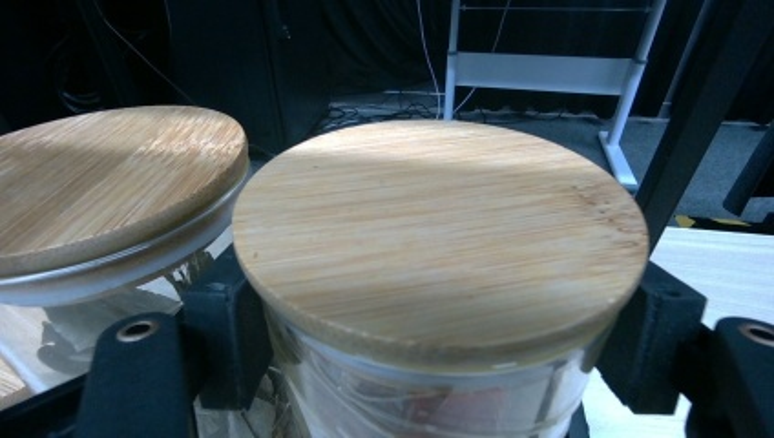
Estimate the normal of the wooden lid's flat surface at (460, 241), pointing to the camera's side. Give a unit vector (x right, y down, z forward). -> [0.00, -0.79, -0.61]
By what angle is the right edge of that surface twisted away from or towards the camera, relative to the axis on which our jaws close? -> 1° towards
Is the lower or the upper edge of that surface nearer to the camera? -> Lower
